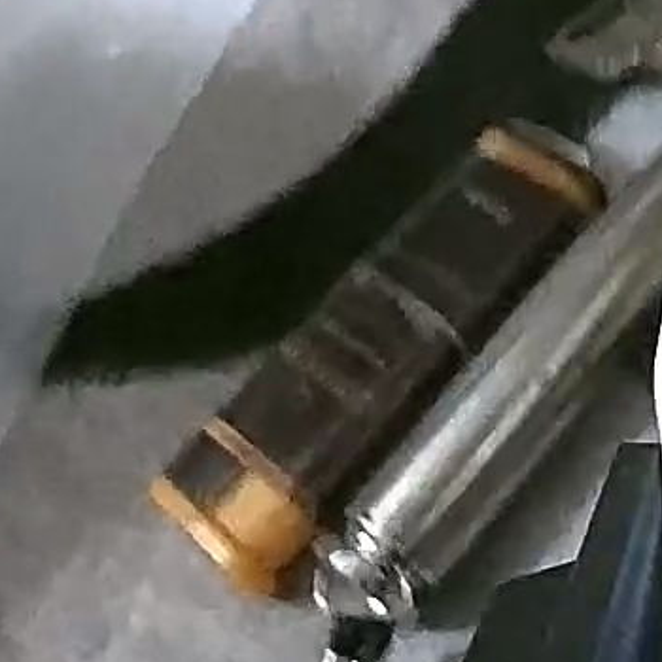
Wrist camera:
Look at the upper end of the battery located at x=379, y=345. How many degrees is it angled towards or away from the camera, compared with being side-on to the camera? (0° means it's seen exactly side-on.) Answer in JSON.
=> {"direction": "away", "degrees": 16}
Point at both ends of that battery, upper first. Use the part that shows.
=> x=565, y=142 and x=201, y=553
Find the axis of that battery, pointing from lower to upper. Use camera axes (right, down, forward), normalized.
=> [0.67, -0.71, 0.24]
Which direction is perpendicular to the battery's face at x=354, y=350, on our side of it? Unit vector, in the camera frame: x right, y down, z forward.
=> [-0.32, -0.57, -0.76]
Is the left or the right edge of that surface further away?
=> Left
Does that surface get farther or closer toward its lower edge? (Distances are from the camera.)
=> Closer
